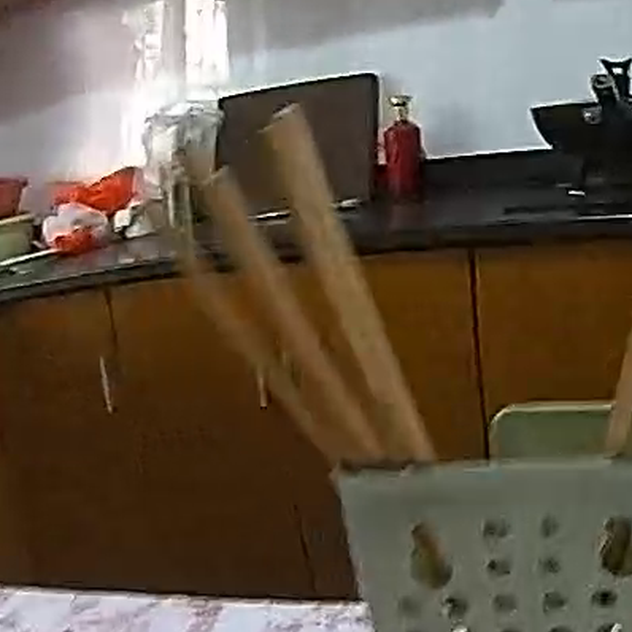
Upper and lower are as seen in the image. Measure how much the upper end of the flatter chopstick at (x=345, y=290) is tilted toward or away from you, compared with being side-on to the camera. 2 degrees away
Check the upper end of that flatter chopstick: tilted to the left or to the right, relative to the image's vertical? Left
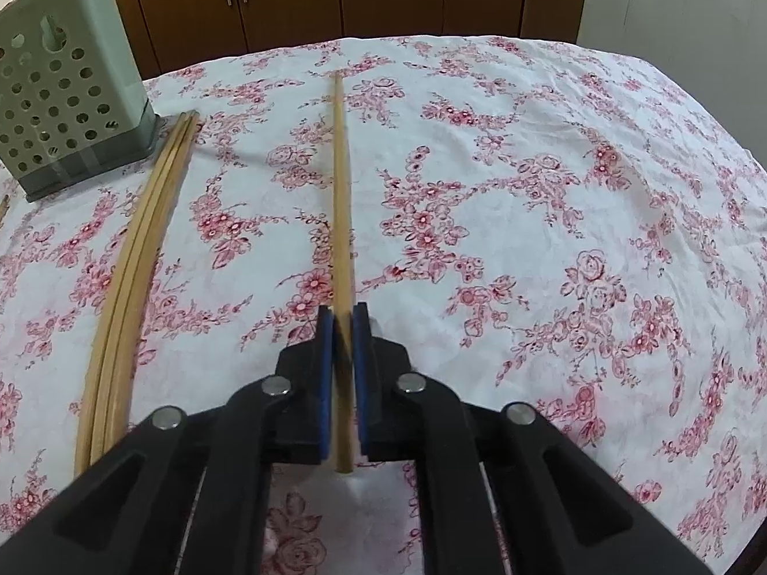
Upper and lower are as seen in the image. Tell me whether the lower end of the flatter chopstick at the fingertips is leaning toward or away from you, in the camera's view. Toward
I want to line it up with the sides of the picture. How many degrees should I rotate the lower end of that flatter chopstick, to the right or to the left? Turn it 1 degree left
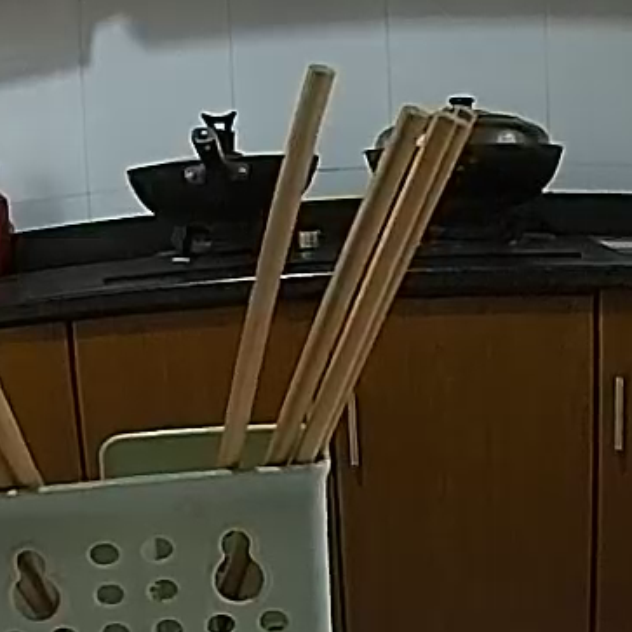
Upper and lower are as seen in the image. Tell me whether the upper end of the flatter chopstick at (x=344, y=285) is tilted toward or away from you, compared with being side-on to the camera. Toward
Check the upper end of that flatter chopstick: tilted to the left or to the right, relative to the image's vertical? Right
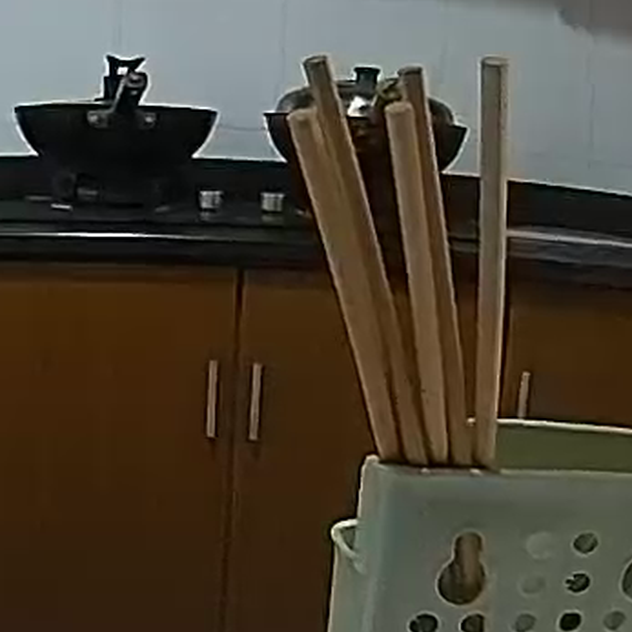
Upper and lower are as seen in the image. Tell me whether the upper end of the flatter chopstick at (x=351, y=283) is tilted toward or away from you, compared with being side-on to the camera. Toward
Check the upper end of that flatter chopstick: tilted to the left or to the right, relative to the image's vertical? Left
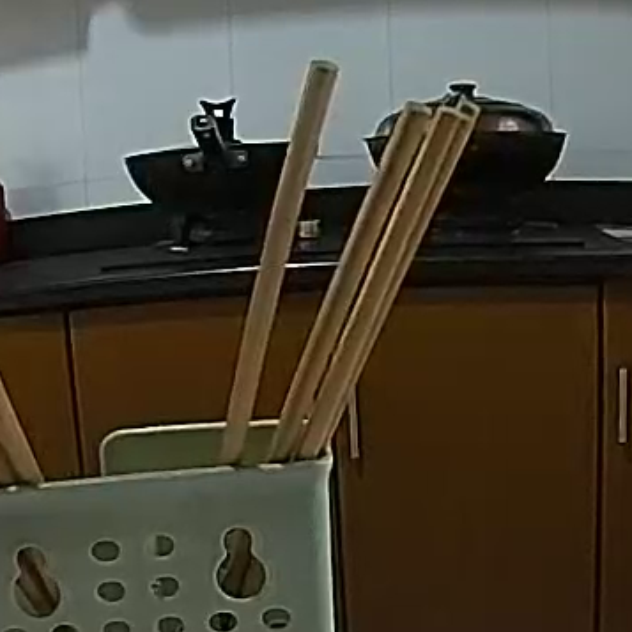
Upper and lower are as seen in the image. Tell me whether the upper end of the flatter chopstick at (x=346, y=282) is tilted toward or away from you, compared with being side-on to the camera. Toward
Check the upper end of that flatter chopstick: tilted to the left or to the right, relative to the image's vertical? Right
